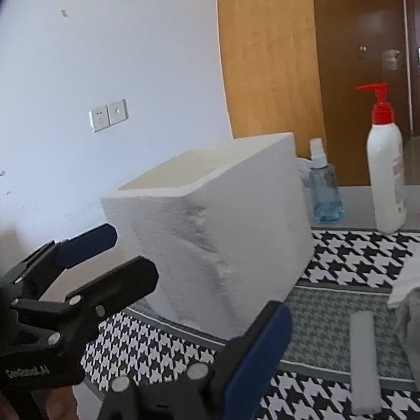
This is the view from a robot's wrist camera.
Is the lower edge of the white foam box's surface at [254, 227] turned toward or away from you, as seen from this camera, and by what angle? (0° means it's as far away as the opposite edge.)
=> Away by 4 degrees
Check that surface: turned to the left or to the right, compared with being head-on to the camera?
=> Right
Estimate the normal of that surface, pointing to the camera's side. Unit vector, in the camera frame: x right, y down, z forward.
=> [0.70, 0.02, -0.72]
